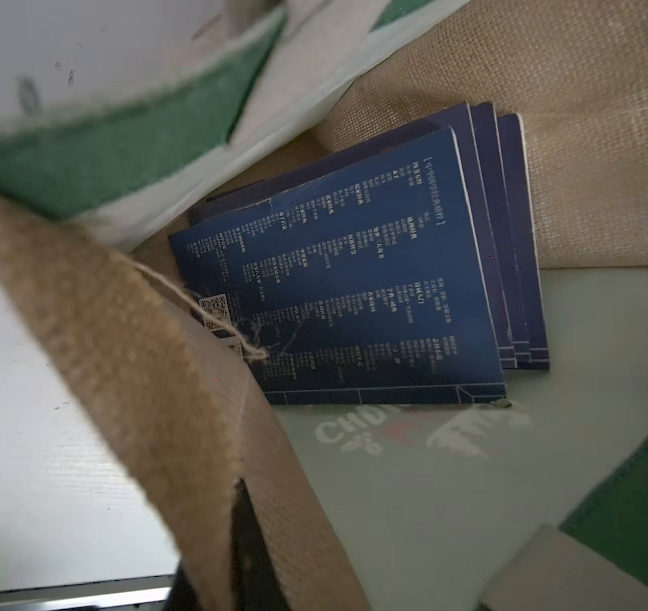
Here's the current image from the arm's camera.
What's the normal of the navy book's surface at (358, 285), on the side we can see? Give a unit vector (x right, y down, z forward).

(-0.16, 0.28, -0.95)

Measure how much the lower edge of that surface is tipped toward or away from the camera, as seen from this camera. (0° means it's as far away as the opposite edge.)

13° away from the camera

